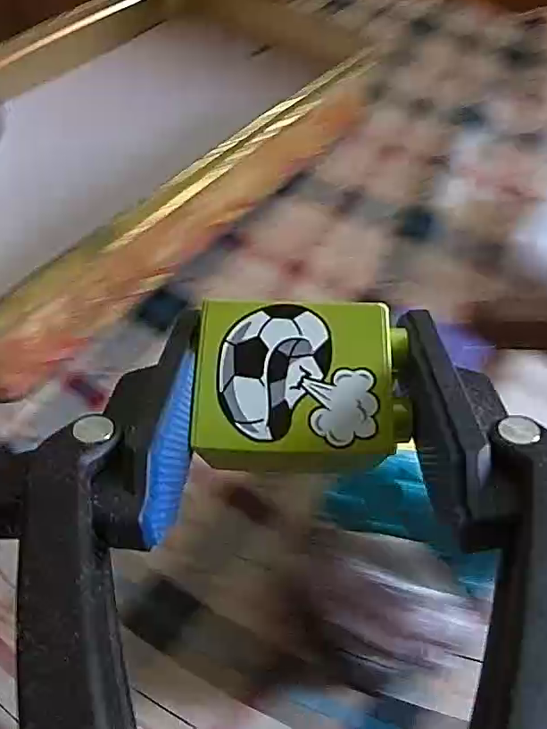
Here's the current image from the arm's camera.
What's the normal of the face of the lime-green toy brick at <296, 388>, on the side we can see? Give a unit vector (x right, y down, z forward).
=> [-0.04, -0.31, -0.95]
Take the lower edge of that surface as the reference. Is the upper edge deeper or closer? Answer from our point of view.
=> deeper
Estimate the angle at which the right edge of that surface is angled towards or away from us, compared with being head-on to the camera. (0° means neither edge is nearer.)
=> 0 deg
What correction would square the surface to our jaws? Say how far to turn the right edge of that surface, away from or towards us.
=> 0 deg
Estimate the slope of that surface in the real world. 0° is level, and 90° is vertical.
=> 10 deg
